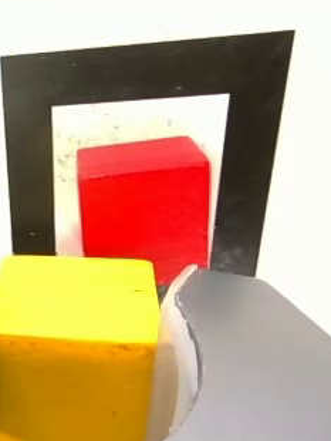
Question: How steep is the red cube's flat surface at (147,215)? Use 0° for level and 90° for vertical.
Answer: 3°.

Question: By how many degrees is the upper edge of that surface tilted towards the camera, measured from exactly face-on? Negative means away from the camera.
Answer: 17

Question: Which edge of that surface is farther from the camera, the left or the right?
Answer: The right edge.

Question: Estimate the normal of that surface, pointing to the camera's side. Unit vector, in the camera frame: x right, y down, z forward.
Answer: [0.16, 0.29, -0.94]

